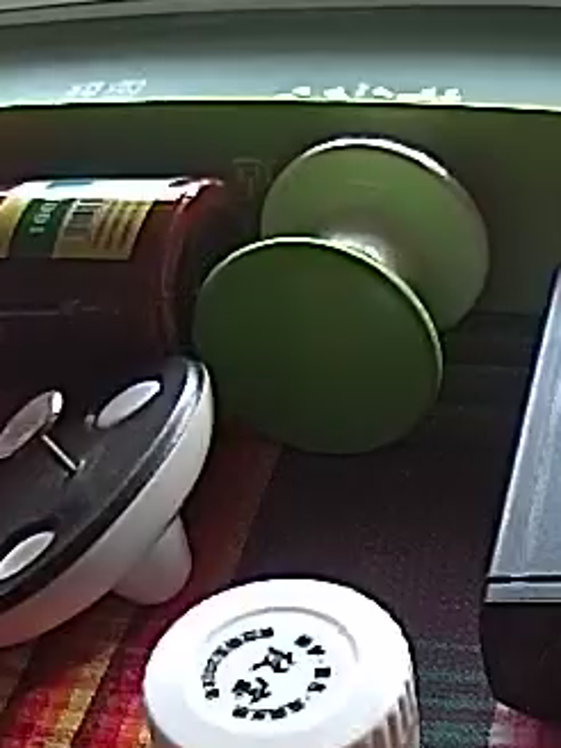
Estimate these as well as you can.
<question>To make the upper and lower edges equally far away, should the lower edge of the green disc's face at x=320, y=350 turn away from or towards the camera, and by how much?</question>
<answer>turn it 33 degrees towards the camera</answer>
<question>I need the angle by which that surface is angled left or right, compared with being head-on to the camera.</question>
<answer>21 degrees left</answer>
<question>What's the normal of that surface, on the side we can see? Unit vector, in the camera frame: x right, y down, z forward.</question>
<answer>x=-0.32, y=0.54, z=-0.78</answer>
